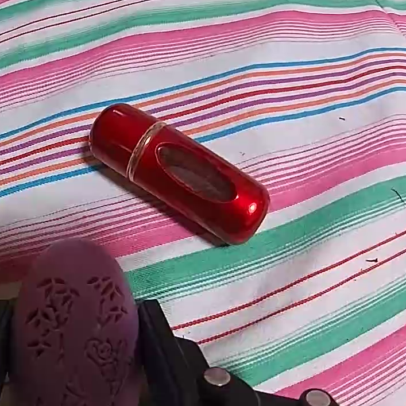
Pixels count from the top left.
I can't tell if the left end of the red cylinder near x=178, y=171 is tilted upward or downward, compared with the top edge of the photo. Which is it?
Upward.
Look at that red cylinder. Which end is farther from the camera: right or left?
The left end.
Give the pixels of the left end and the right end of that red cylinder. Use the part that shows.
x=95, y=121 and x=259, y=225
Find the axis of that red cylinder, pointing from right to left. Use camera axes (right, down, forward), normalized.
x=-0.84, y=-0.54, z=0.08
